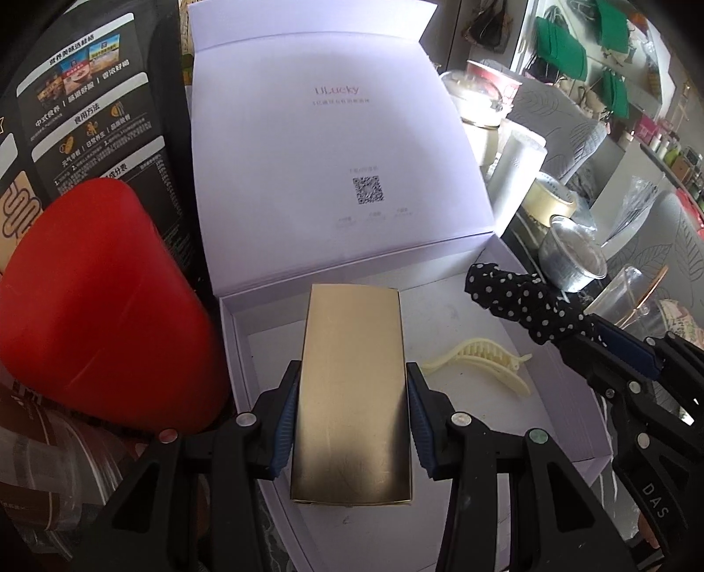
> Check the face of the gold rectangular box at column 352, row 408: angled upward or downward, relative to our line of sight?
up
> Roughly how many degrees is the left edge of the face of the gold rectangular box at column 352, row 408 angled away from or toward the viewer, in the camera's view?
5° toward
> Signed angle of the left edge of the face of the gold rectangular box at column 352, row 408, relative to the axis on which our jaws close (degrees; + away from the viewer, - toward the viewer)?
-4
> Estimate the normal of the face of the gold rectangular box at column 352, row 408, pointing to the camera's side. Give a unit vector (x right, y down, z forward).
x=0.09, y=-0.59, z=-0.81
